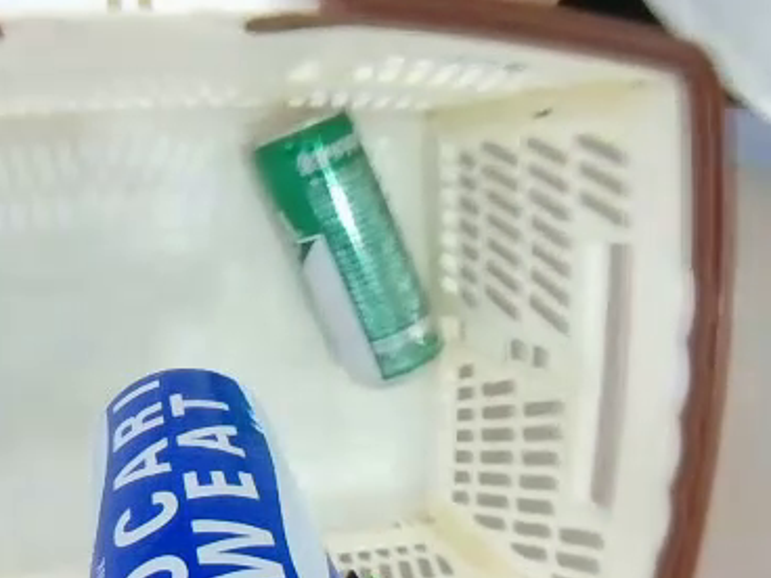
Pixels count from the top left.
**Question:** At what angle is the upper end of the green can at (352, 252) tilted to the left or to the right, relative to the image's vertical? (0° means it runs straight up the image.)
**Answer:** 22 degrees left

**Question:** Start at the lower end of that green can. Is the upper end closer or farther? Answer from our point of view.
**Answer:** Closer

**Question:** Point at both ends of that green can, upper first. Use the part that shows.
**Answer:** (299, 127) and (402, 378)

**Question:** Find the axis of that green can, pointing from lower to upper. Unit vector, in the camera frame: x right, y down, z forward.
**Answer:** x=-0.35, y=-0.91, z=-0.22

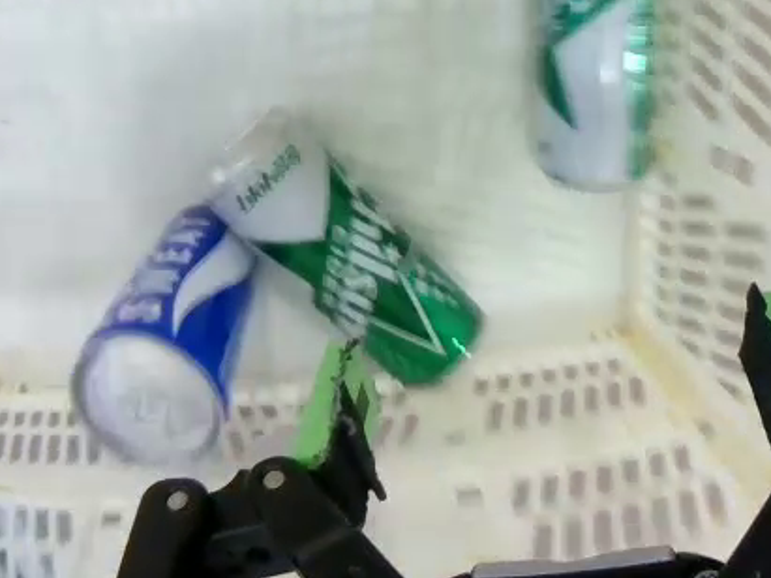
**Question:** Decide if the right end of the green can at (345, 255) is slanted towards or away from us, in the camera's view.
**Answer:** Away

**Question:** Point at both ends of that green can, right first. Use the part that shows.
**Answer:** (460, 364) and (235, 141)

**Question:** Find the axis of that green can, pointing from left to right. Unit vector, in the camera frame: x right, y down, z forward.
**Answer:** x=0.67, y=0.65, z=0.36

